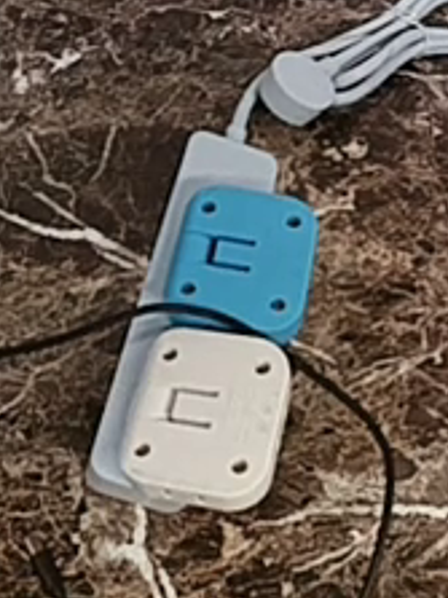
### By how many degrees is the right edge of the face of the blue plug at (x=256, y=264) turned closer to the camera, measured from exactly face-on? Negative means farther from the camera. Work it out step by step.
Normal (right, down, forward): x=0.00, y=-0.49, z=-0.87
Result: -2

